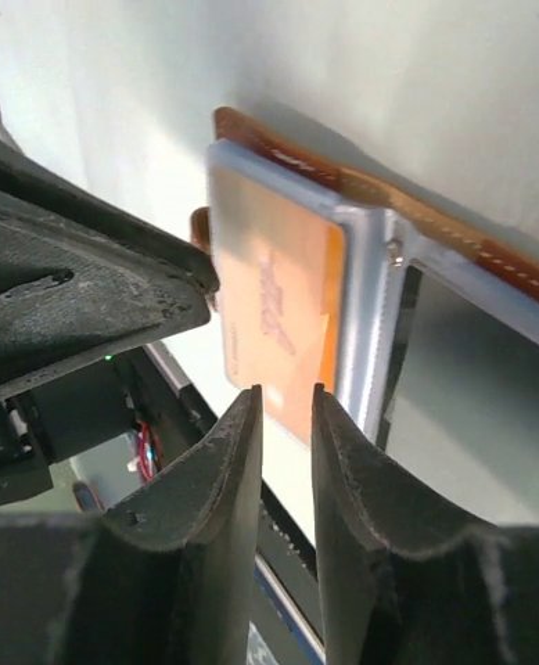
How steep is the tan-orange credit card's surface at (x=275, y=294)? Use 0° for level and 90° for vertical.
3 degrees.
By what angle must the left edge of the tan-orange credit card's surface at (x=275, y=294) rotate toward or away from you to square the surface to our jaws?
Turn it toward me by 51 degrees.
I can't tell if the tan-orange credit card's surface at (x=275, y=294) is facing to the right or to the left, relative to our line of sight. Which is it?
To the left.
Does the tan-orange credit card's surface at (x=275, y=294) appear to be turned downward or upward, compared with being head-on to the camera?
Downward.
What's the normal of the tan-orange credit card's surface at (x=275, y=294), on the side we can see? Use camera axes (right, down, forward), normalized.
x=-0.80, y=0.37, z=-0.48
